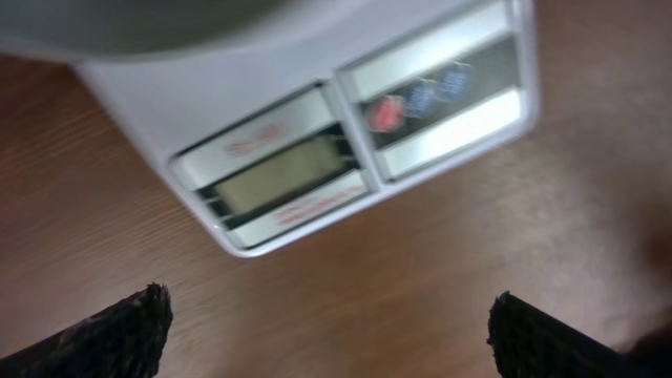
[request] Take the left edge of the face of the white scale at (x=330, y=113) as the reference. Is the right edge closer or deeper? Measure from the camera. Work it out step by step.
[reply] Normal (right, down, forward): x=0.16, y=0.50, z=-0.85
Result: Deeper.
